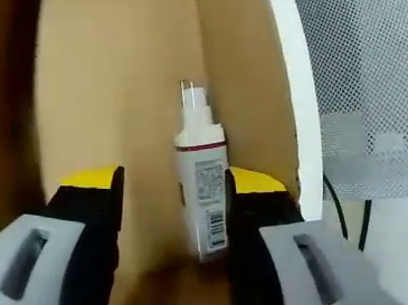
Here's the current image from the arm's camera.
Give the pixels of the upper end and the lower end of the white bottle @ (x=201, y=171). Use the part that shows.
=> (x=193, y=81) and (x=208, y=260)
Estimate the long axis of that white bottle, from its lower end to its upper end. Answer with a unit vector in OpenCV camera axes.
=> (-0.10, -0.99, -0.10)
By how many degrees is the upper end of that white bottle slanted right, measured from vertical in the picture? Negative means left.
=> -5
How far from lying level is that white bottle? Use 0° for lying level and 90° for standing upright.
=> 2 degrees
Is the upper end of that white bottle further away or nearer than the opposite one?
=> Nearer
